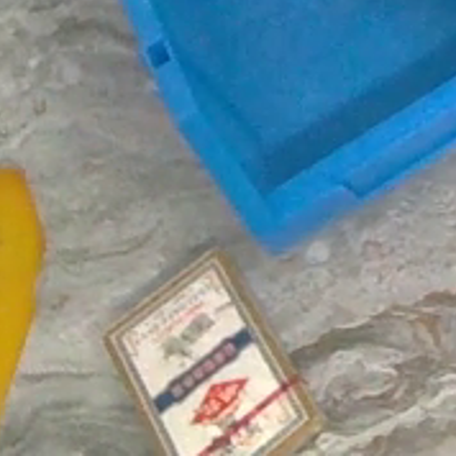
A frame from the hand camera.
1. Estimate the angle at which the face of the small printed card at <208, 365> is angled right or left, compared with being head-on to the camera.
20 degrees left
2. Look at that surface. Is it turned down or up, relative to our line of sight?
up
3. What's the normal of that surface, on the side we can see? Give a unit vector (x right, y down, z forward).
(-0.33, -0.28, -0.90)
